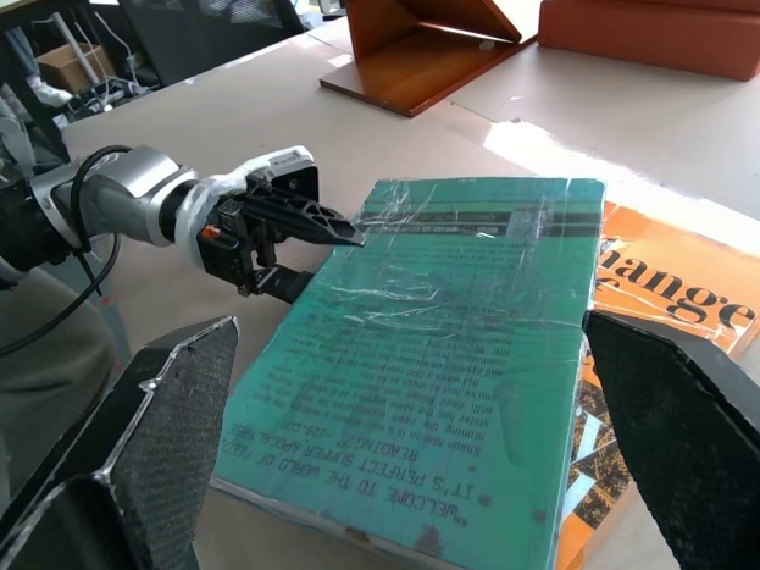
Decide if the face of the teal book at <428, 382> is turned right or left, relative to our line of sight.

Left

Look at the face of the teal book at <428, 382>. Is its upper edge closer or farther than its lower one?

Farther

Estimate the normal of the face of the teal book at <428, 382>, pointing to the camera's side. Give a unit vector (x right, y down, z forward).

x=-0.27, y=-0.70, z=-0.66

